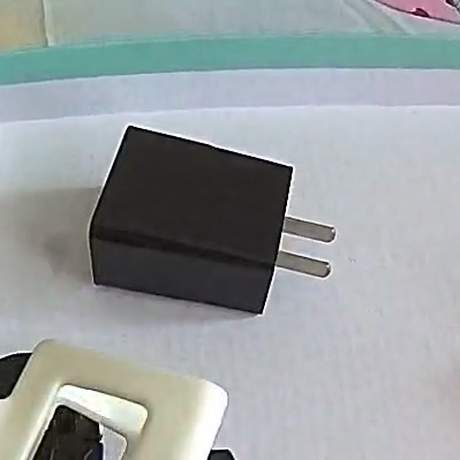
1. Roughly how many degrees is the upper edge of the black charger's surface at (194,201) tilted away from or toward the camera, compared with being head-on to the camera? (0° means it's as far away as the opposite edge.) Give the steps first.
Normal (right, down, forward): (0.12, -0.58, -0.81)
Result: Away by 38 degrees
